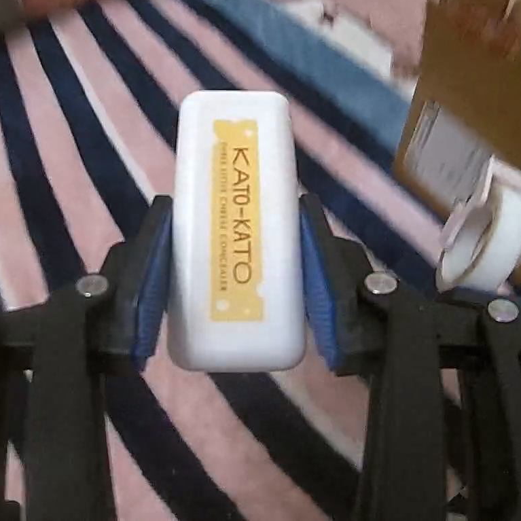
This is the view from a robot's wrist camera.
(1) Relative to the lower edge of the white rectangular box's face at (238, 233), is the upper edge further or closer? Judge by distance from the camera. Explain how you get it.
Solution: Normal (right, down, forward): x=0.06, y=-0.17, z=-0.98
Result: Further.
